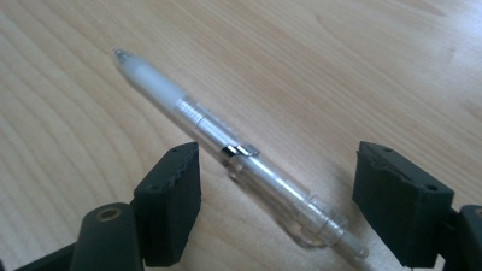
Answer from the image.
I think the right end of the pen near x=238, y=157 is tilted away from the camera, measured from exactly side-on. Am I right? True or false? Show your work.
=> Ends: right x=360, y=263; left x=115, y=49
Axis, left to right (right, down, forward): [0.72, 0.61, -0.32]
Result: False
